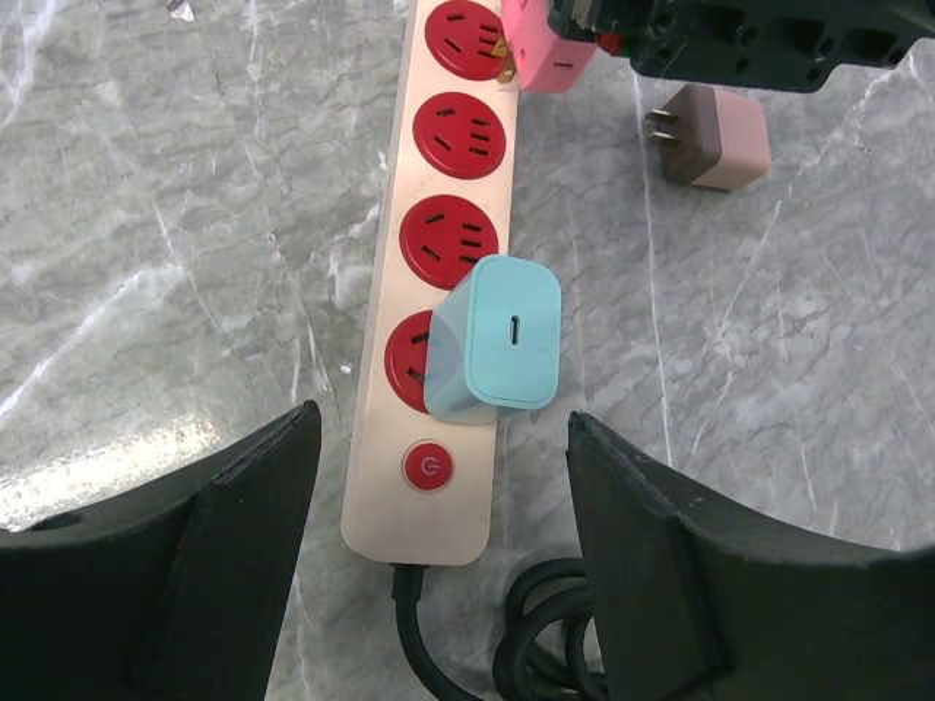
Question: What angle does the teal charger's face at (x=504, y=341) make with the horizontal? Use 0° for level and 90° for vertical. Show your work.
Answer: Normal (right, down, forward): (0.26, -0.22, -0.94)
Up: (0.30, -0.22, -0.93)
Result: 2 degrees.

